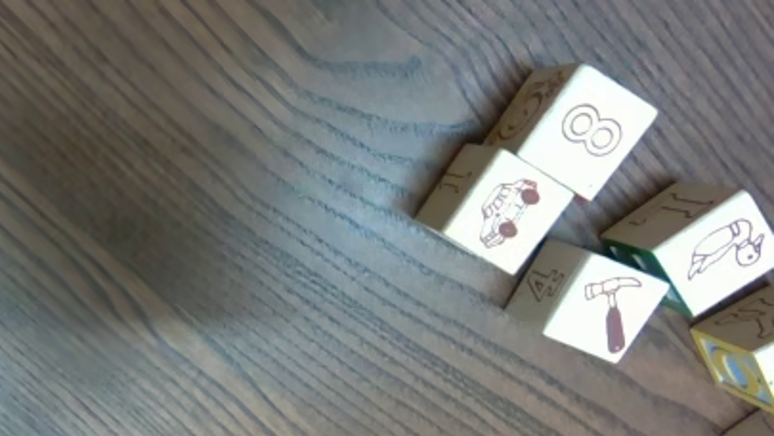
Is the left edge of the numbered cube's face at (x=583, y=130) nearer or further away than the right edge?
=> nearer
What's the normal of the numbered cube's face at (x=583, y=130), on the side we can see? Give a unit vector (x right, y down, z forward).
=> [0.29, 0.15, -0.94]
